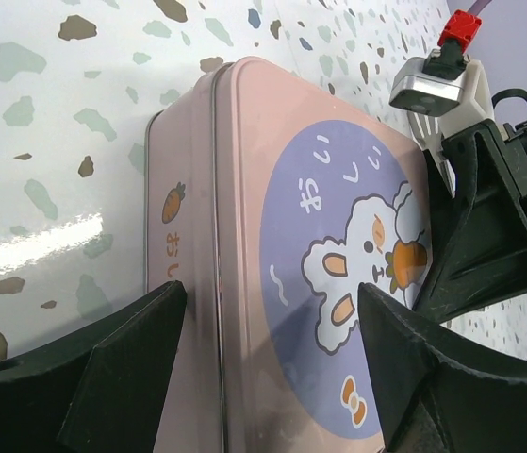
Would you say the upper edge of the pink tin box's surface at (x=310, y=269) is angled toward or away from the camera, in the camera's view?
Away.
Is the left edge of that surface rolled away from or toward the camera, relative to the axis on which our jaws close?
Toward.
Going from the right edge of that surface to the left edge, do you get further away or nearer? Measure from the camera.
Nearer.
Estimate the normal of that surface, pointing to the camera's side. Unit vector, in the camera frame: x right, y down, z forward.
(0.70, -0.17, -0.69)
